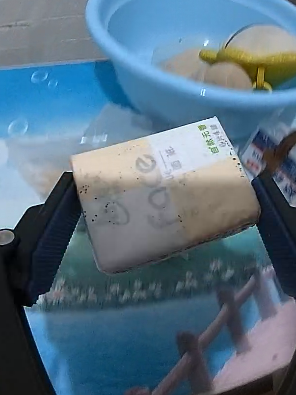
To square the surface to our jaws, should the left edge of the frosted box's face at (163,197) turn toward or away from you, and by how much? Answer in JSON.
{"turn": "away", "degrees": 1}

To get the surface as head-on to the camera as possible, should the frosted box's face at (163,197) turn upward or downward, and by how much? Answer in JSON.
{"turn": "down", "degrees": 16}

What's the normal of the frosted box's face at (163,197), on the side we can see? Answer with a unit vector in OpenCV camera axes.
(-0.02, -0.27, -0.96)

